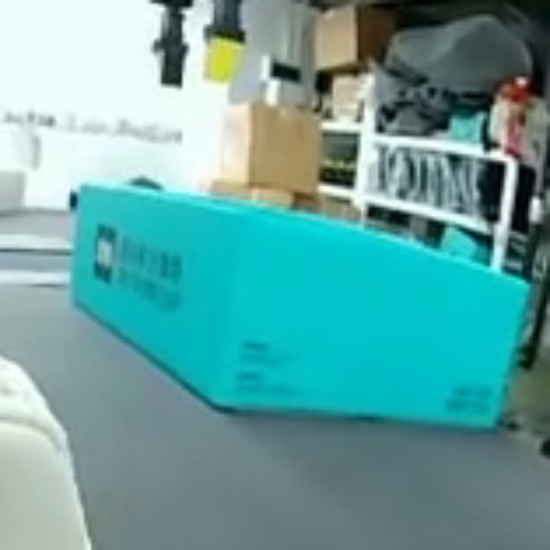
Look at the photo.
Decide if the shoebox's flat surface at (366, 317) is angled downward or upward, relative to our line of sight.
Down.

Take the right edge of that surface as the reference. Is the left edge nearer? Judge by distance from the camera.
Yep.

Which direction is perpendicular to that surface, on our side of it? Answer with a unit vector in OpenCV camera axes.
x=0.50, y=0.20, z=-0.84

